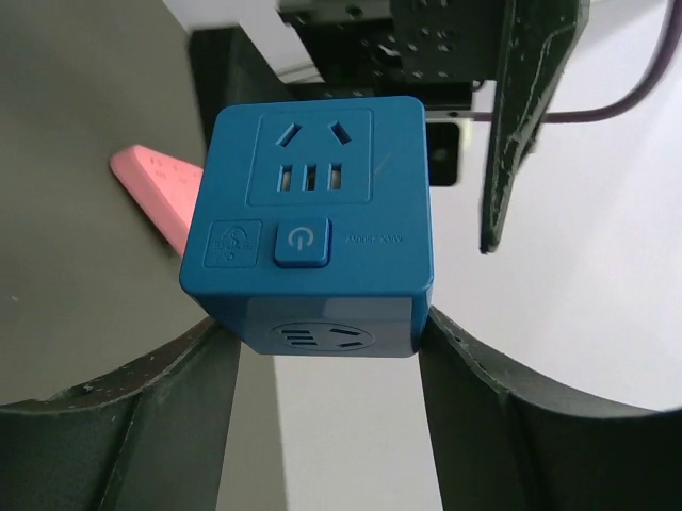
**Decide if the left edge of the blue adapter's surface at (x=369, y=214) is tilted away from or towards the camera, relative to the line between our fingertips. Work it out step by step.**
Normal (right, down, forward): x=-0.13, y=-0.37, z=-0.92
Line between the fingertips: x=1.00, y=0.01, z=0.01
Result: away

